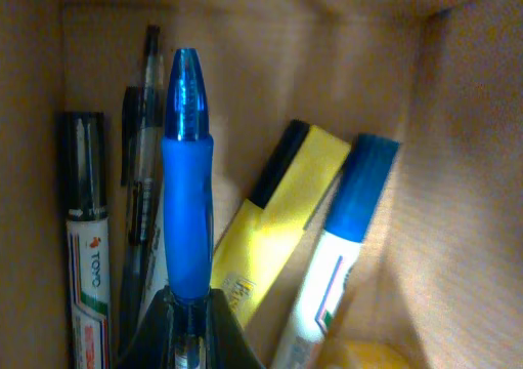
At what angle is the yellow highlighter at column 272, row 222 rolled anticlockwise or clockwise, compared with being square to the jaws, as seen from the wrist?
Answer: 28° clockwise
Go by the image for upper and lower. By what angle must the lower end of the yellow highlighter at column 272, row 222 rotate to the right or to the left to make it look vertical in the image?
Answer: turn it 31° to the right
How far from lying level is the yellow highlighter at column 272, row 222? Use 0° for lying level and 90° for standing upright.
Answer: 1°
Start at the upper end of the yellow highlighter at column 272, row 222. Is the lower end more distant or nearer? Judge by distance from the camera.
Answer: more distant
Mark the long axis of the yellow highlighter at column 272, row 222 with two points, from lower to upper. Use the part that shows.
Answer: column 218, row 311 and column 326, row 131
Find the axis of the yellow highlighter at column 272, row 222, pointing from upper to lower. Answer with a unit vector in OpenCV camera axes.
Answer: (-0.49, 0.87, 0.08)
